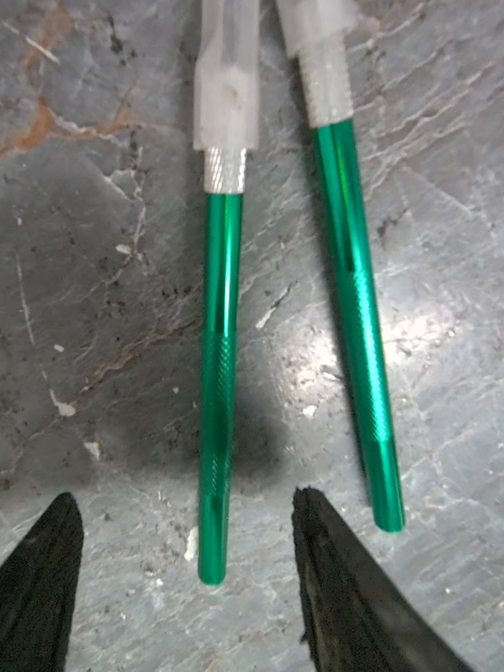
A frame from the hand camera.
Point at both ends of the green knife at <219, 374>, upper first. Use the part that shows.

<225, 194> and <211, 585>

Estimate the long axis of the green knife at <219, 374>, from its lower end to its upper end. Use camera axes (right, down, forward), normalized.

x=0.06, y=-0.92, z=-0.40

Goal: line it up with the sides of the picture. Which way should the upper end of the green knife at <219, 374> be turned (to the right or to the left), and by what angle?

turn it 2 degrees to the left

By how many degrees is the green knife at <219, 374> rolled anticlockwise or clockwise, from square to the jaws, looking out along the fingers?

1 degree clockwise

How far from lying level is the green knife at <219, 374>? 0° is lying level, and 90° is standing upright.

2 degrees

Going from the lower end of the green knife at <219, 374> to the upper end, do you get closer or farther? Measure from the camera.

closer

